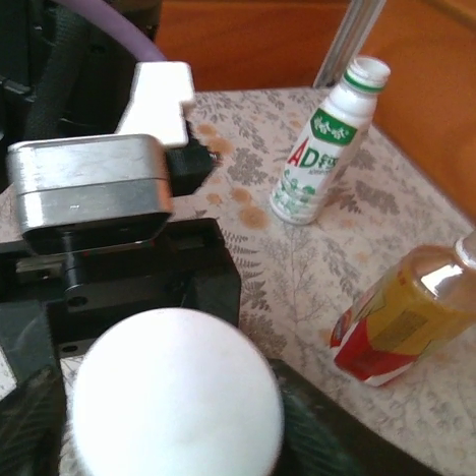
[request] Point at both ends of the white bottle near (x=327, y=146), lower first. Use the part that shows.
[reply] (x=286, y=221) and (x=374, y=58)
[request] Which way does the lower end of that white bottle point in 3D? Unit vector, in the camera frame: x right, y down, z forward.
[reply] (-0.30, 0.70, 0.65)
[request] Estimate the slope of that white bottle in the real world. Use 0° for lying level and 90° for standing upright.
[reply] 85°.
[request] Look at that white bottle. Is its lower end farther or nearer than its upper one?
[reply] Farther.
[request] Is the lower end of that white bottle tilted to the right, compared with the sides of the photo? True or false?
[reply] False.
